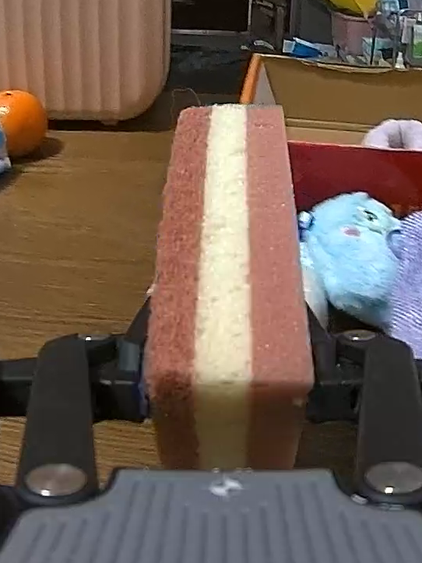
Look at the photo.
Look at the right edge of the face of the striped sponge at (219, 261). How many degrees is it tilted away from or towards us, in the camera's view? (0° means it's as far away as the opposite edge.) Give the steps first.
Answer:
Normal (right, down, forward): x=-0.05, y=-0.67, z=-0.74
Result: Towards by 3 degrees
